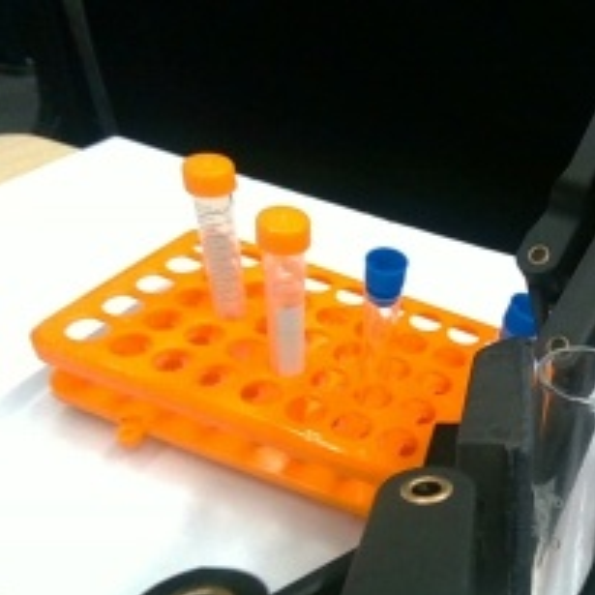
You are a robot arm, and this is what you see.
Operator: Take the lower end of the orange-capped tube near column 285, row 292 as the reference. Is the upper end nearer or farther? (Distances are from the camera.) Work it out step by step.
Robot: Ends: upper column 281, row 207; lower column 288, row 375
Axis, lower to upper (right, down, forward): x=-0.01, y=-0.75, z=-0.66
Result: nearer
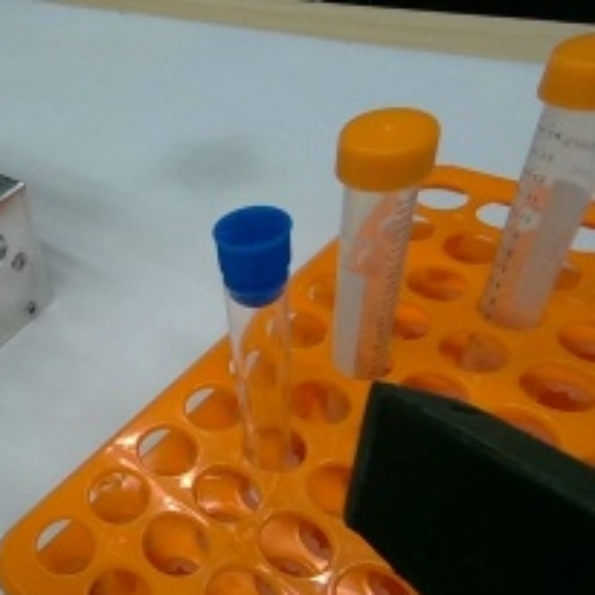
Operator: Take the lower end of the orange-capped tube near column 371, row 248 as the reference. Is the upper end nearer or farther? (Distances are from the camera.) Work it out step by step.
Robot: Ends: upper column 389, row 110; lower column 354, row 378
Axis, lower to upper (right, down, forward): x=0.00, y=-0.70, z=-0.71
Result: nearer
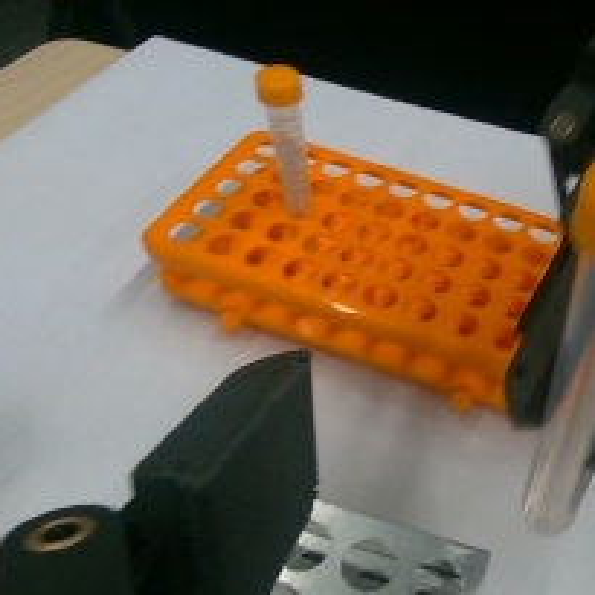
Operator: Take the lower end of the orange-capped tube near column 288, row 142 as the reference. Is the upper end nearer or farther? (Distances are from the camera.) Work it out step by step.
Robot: Ends: upper column 275, row 65; lower column 300, row 213
Axis, lower to upper (right, down, forward): x=-0.12, y=-0.62, z=-0.78
Result: nearer
